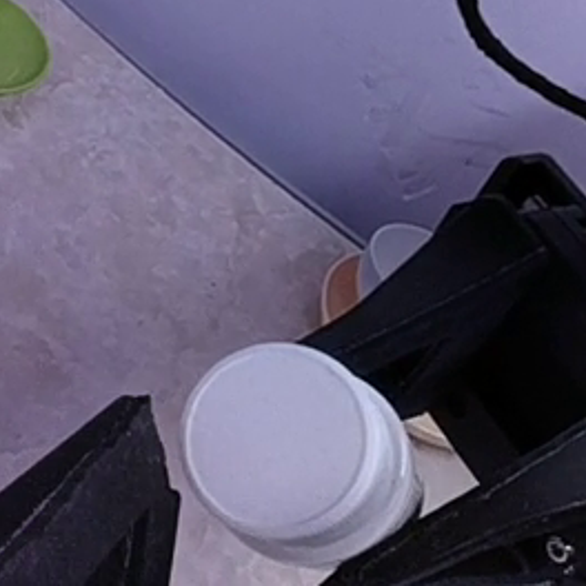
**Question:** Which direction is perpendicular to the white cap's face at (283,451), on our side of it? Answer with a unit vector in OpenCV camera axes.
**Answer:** [-0.21, -0.31, -0.93]

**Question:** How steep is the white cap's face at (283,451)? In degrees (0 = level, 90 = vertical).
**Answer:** 48 degrees

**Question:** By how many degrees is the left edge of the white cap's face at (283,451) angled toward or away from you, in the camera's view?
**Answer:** 13 degrees away

